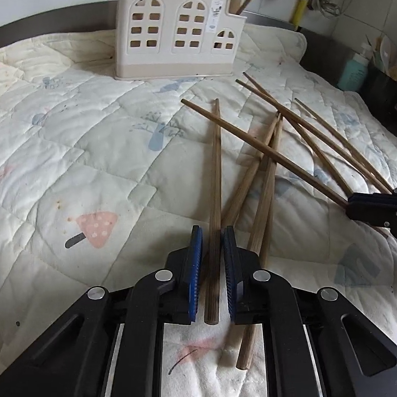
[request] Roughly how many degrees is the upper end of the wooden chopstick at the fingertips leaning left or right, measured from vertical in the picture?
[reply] 2 degrees right.
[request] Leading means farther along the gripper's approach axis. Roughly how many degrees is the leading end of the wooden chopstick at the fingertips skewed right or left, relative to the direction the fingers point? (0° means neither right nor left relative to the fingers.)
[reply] 2 degrees right.
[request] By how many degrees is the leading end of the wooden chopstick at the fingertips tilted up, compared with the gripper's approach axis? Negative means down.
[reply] 30
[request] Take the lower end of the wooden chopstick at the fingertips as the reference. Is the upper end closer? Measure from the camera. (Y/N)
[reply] N
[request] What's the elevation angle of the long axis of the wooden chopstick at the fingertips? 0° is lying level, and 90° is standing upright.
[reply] 1 degree.
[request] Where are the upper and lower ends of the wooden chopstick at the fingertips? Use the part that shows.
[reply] (217,124) and (212,324)
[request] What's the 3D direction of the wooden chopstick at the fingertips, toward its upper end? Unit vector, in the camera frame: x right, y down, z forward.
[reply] x=0.07, y=-0.77, z=0.63
